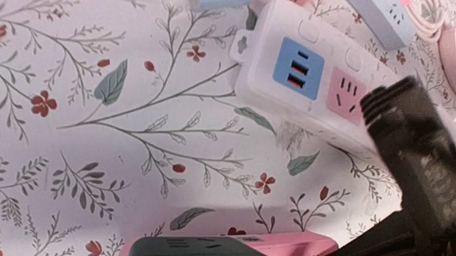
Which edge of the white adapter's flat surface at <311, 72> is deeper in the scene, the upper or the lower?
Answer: upper
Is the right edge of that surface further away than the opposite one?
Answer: yes
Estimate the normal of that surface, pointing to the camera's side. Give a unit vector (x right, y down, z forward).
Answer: (0.28, -0.09, -0.95)
